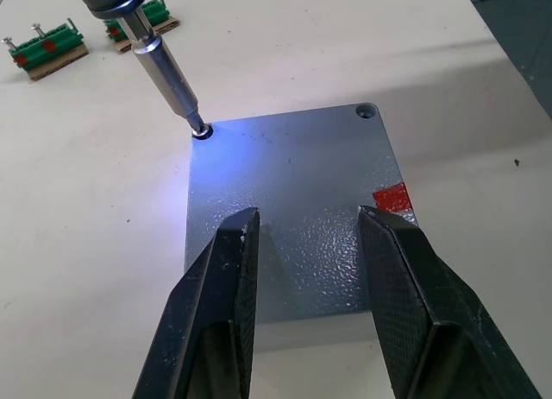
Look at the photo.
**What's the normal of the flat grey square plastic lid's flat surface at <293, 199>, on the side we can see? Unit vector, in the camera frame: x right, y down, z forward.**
x=-0.09, y=-0.47, z=-0.88

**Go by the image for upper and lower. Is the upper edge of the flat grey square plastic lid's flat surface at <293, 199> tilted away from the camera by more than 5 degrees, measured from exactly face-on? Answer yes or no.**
Yes.

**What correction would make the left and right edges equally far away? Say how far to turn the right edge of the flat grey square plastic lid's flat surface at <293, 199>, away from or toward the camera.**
Turn it 3 degrees away from the camera.

